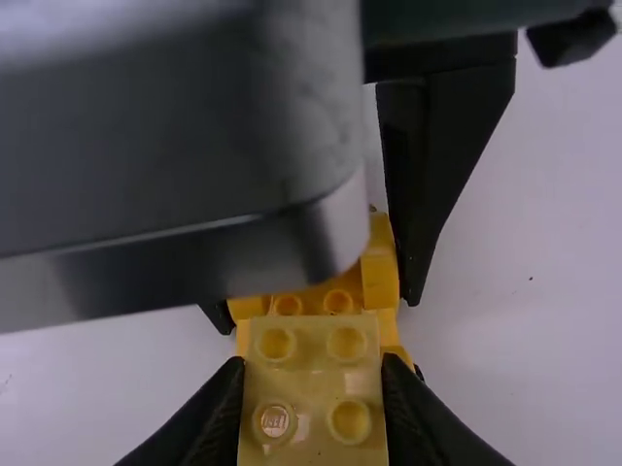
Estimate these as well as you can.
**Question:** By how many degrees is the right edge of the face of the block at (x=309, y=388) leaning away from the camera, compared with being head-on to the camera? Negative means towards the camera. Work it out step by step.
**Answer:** Normal (right, down, forward): [-0.03, -0.53, -0.85]
Result: -2

